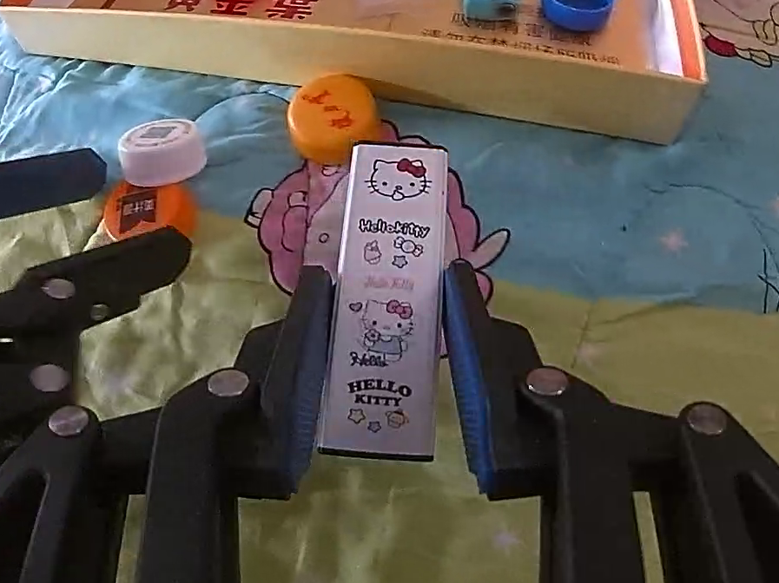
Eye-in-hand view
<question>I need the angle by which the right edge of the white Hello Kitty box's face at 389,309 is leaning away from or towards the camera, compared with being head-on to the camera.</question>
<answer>Towards by 2 degrees</answer>
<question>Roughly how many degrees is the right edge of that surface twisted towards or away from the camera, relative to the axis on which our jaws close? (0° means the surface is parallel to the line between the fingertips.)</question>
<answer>Towards by 2 degrees</answer>
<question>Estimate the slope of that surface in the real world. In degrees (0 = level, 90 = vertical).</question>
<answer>4 degrees</answer>
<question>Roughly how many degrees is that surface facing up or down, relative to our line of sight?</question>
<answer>Up by 13 degrees</answer>
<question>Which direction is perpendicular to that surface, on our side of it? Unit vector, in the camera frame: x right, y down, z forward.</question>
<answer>x=-0.04, y=-0.27, z=-0.96</answer>
